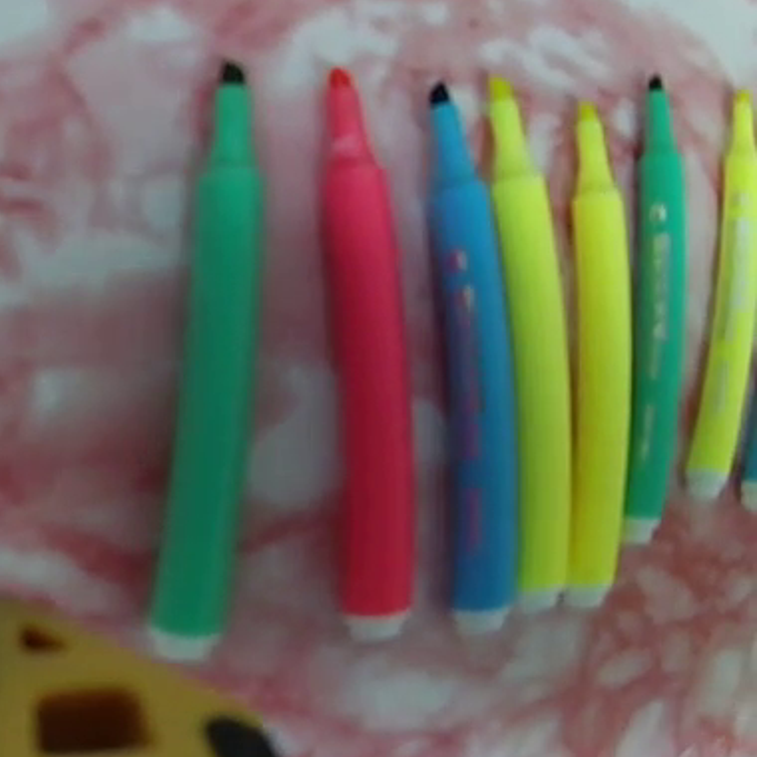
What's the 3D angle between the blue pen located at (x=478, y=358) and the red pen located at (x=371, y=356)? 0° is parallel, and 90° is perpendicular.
1°.
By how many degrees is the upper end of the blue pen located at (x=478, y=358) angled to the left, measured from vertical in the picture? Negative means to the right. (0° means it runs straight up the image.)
5
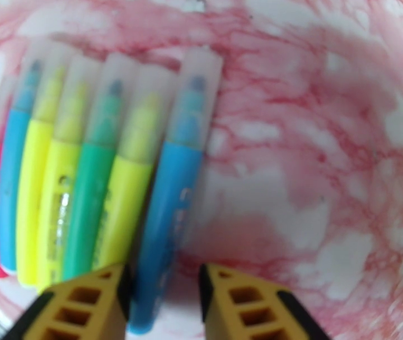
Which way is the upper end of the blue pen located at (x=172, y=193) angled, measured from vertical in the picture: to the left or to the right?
To the right.
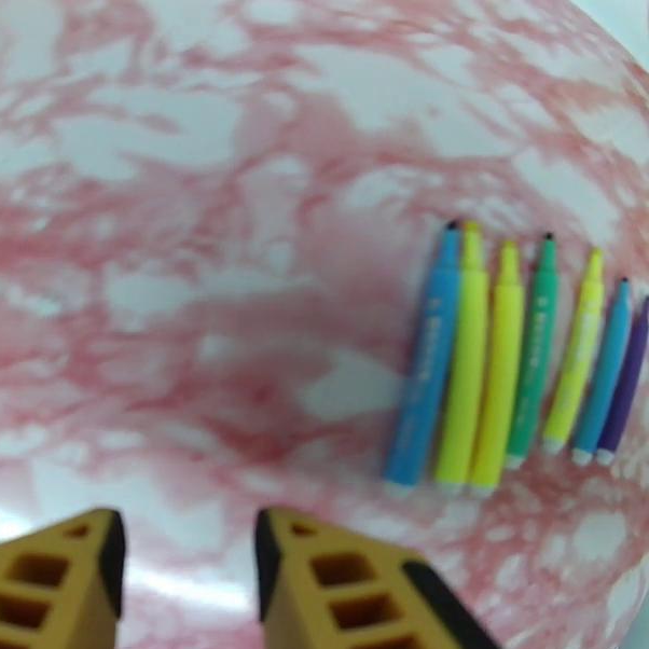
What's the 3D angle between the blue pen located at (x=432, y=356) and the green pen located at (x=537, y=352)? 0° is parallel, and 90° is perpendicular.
4°.
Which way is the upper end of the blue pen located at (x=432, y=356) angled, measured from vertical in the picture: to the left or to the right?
To the right.
